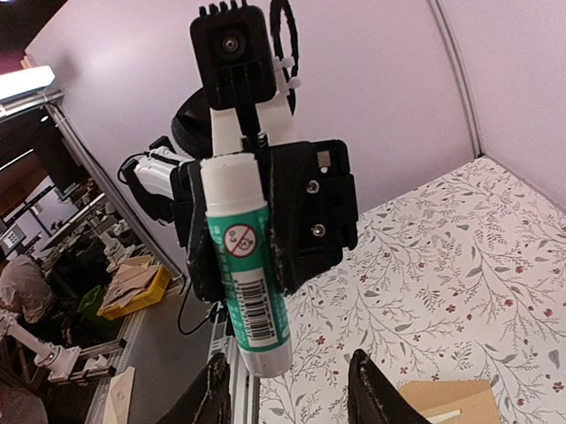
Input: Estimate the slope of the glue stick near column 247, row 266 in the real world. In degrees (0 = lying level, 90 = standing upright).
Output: 64°.
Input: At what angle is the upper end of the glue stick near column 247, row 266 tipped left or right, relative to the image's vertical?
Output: 12° left.
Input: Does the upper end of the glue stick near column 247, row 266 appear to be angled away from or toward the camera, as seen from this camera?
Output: Toward the camera.
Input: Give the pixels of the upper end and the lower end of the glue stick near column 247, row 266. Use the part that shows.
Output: column 226, row 155 and column 272, row 377
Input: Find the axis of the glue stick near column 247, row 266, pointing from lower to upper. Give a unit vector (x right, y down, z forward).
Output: x=-0.16, y=-0.97, z=-0.19
